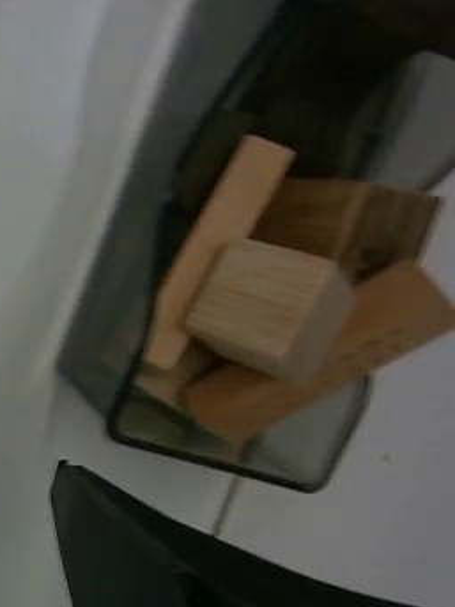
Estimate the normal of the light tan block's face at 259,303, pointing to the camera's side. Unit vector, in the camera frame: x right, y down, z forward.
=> (-0.31, -0.36, -0.88)
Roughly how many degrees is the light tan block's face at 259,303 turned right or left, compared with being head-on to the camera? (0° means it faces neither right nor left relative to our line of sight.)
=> 17 deg left
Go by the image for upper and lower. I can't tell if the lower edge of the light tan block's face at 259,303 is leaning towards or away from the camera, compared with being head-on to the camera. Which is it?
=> towards
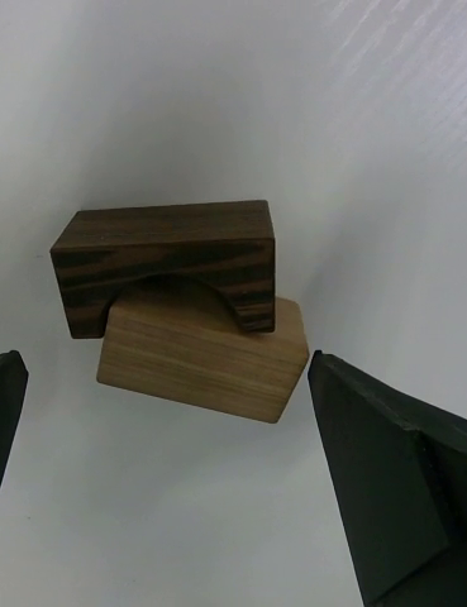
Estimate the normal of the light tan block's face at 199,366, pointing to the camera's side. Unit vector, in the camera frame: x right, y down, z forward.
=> (0.01, 0.50, -0.87)
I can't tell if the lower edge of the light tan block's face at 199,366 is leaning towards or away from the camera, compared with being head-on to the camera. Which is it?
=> away
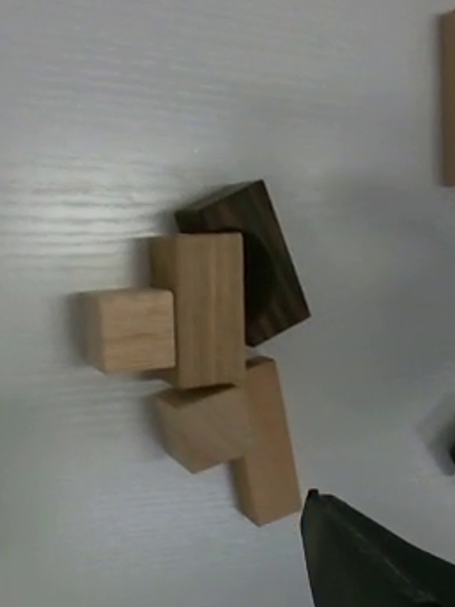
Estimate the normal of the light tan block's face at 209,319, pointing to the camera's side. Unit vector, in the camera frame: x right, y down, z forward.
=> (0.43, 0.09, -0.90)
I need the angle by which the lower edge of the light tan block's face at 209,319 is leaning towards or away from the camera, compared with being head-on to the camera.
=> 7 deg away
